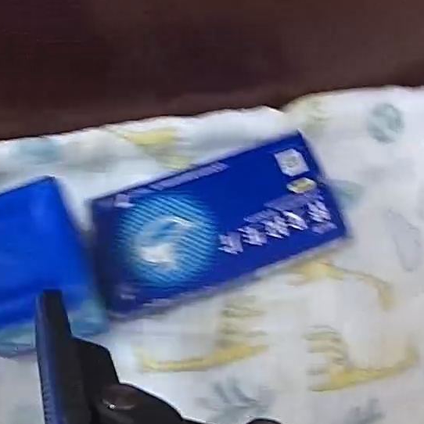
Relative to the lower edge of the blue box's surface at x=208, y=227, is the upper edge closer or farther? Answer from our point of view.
farther
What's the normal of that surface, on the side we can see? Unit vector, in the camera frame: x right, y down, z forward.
x=0.11, y=-0.39, z=-0.91
